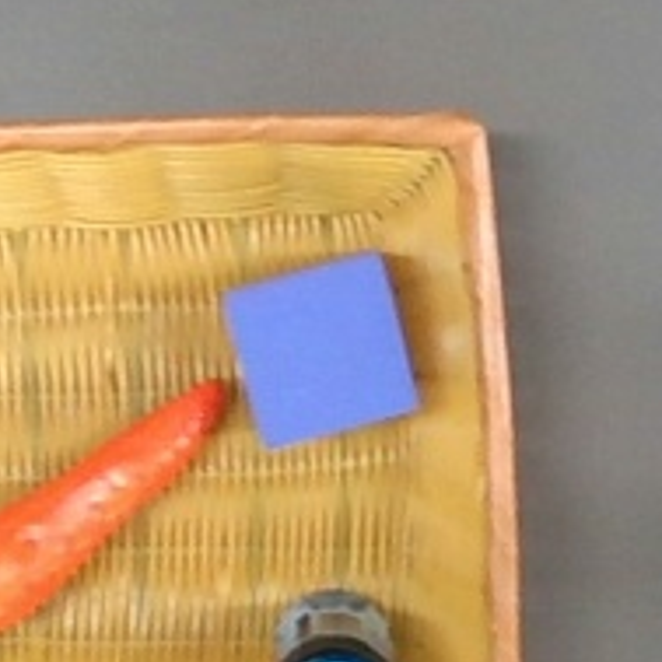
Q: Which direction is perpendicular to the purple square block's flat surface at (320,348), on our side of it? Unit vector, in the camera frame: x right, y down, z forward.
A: [0.02, 0.08, -1.00]
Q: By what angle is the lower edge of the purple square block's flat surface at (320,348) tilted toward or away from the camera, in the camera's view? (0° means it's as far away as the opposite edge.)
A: Away by 5 degrees
